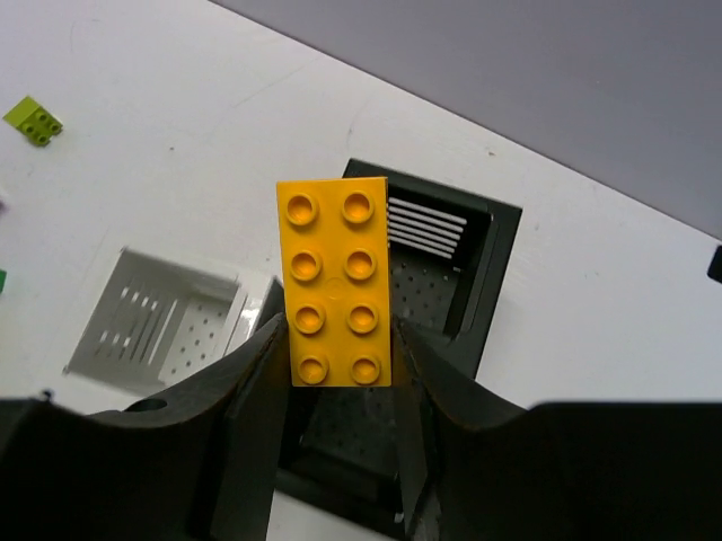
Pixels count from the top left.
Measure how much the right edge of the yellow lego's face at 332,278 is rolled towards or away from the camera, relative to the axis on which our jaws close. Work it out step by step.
Normal (right, down, forward): x=-0.10, y=0.12, z=-0.99
Line between the fingertips: x=1.00, y=0.01, z=0.00
Result: Towards the camera by 5°

